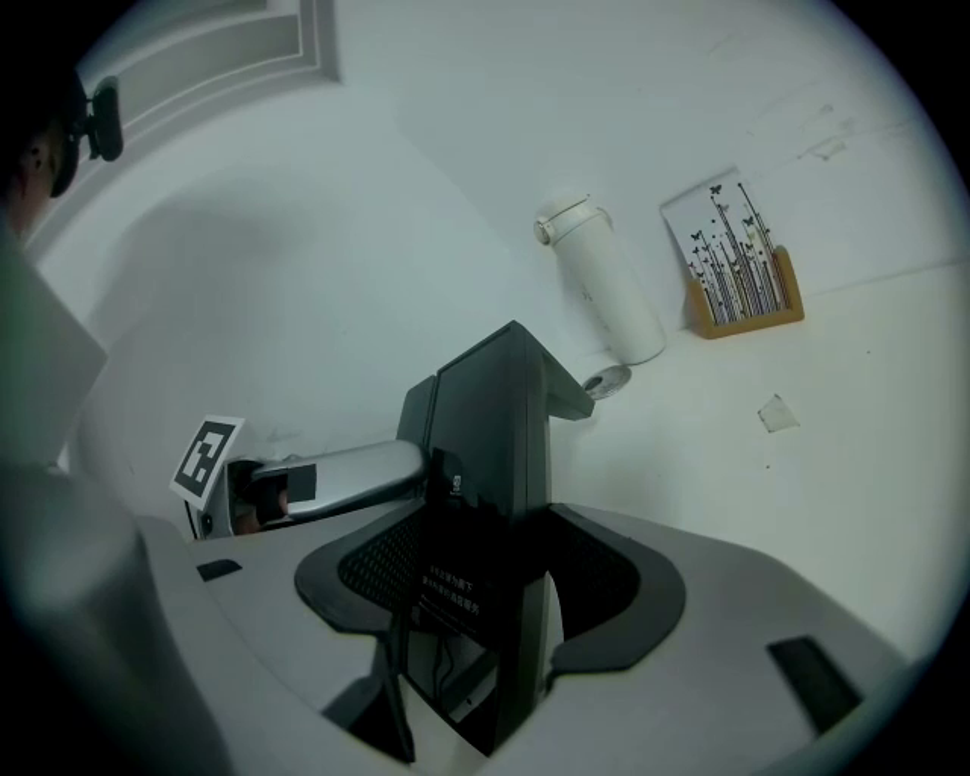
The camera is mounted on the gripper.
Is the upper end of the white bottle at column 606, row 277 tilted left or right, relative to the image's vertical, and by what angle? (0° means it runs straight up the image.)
29° left.

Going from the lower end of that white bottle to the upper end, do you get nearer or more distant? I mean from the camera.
Nearer.

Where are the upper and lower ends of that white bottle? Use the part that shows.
column 556, row 198 and column 645, row 360

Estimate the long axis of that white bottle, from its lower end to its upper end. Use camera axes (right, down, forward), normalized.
(-0.59, -0.77, -0.27)

